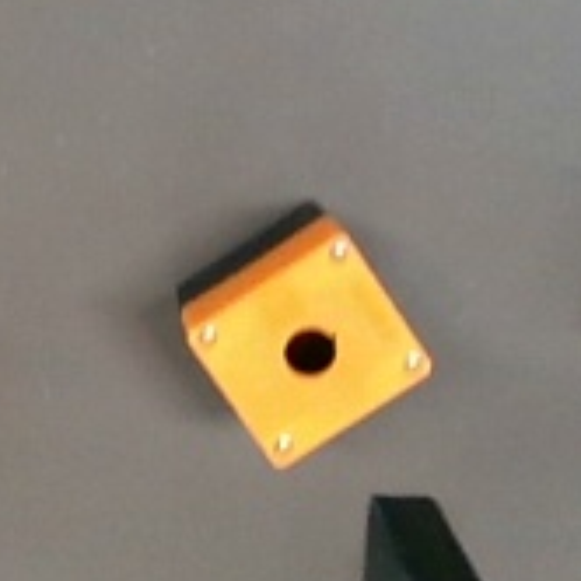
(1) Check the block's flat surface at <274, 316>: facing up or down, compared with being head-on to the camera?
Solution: Down
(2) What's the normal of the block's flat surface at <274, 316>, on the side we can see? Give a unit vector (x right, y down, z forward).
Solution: x=0.17, y=0.29, z=-0.94
